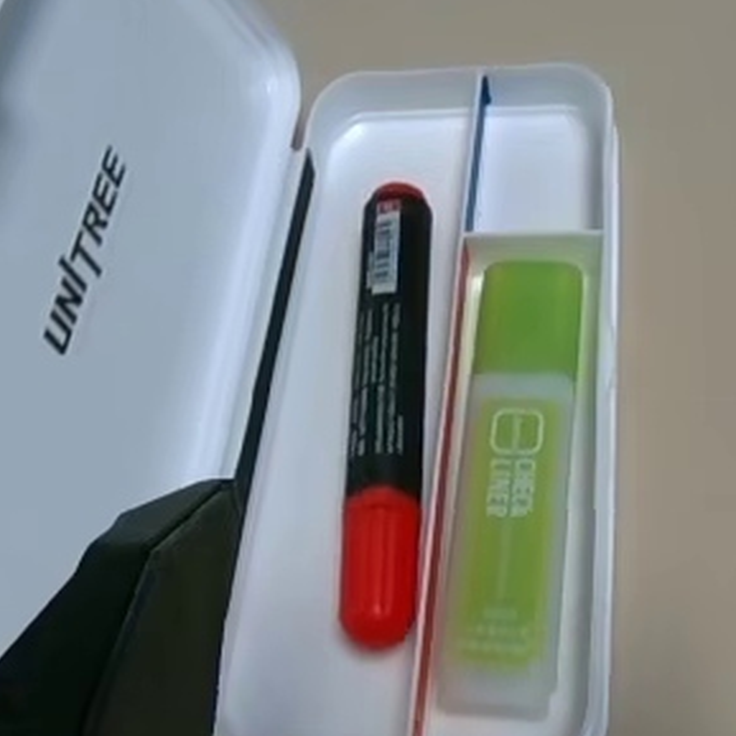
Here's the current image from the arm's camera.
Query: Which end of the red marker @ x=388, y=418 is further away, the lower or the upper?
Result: upper
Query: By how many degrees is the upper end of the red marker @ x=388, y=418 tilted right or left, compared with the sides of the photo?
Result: 3 degrees right
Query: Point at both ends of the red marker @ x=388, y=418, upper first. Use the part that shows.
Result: x=398, y=184 and x=377, y=648
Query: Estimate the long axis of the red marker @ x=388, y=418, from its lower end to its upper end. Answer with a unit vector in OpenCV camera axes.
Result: [0.05, -0.84, 0.55]
